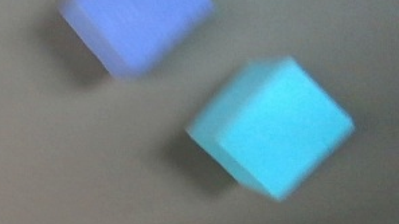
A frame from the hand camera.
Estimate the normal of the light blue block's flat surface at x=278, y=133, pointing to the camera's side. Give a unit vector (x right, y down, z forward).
[0.33, 0.06, -0.94]

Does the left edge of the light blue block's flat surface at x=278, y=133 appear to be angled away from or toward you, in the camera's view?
toward

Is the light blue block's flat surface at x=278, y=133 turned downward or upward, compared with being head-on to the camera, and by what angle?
7° down

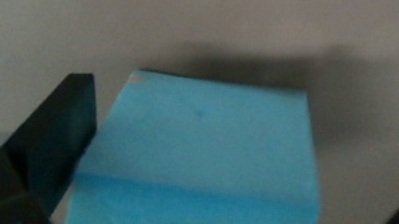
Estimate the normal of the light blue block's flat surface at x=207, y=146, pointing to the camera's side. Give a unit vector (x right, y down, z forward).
[0.09, -0.85, -0.52]

